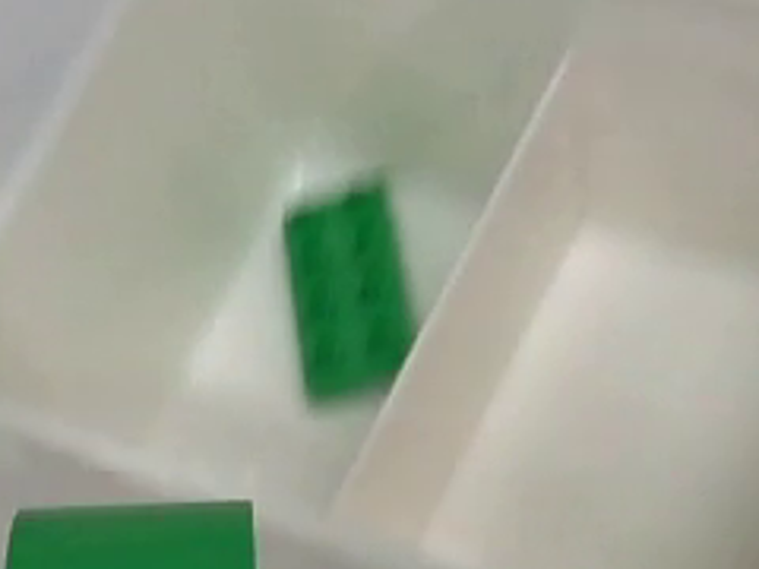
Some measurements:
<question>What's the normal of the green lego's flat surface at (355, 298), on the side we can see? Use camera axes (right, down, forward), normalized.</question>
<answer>[-0.28, -0.48, -0.83]</answer>
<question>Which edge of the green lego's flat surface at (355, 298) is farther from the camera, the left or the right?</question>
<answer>left</answer>
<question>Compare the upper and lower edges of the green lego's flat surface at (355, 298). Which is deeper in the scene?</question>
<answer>upper</answer>
